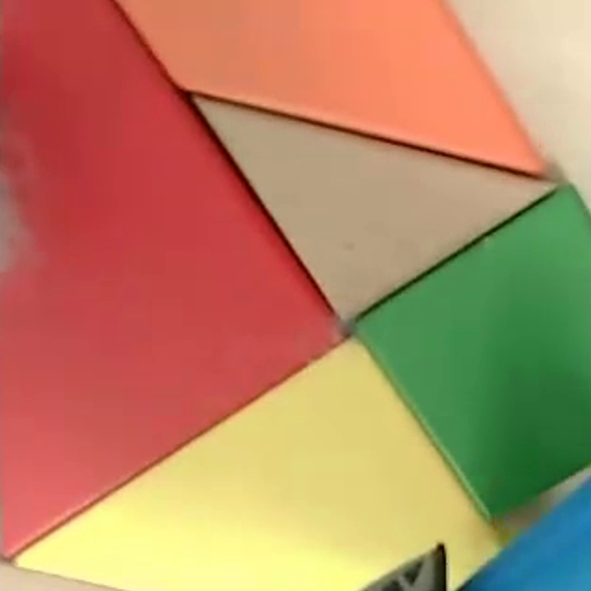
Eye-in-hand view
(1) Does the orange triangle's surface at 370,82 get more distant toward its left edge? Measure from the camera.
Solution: Yes.
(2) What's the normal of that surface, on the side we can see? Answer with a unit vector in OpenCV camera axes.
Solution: [-0.29, 0.18, -0.94]
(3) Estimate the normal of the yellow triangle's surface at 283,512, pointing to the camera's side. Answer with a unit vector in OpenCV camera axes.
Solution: [-0.32, 0.21, -0.92]
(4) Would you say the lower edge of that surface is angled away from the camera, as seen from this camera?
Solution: Yes.
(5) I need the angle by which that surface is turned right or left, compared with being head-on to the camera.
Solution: Left by 21 degrees.
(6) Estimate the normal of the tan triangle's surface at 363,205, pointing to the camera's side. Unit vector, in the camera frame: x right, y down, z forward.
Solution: [-0.31, 0.19, -0.93]
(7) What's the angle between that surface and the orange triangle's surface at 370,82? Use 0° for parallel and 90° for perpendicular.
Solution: 1 degree.
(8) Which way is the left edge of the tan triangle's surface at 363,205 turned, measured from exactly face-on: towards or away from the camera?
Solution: Away.
